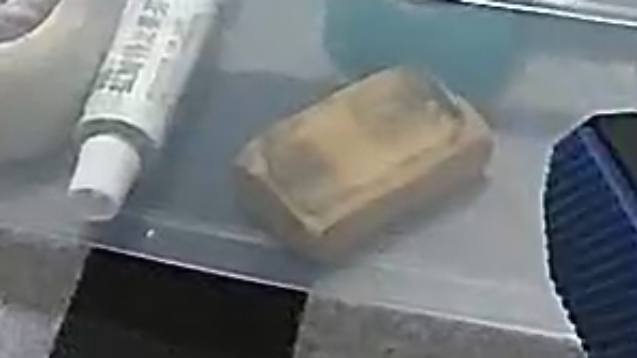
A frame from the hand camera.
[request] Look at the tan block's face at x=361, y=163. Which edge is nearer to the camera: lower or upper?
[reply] Upper
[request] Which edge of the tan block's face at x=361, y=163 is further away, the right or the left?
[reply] Left
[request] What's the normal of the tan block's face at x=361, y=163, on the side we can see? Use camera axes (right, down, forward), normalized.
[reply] x=-0.22, y=0.72, z=-0.65
